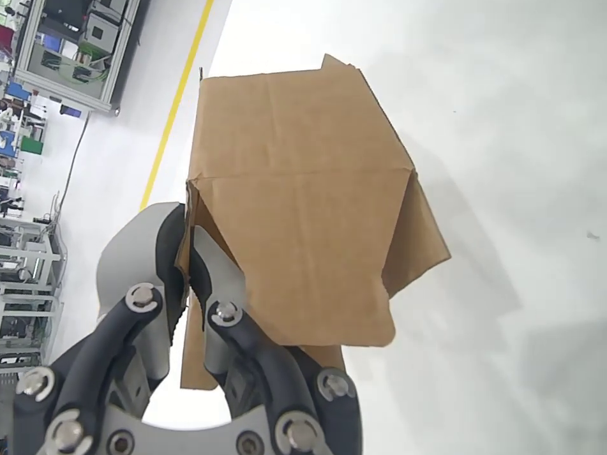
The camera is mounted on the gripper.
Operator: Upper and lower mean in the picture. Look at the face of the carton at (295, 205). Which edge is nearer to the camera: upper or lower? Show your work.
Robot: Normal (right, down, forward): [0.18, -0.57, -0.80]
Result: lower
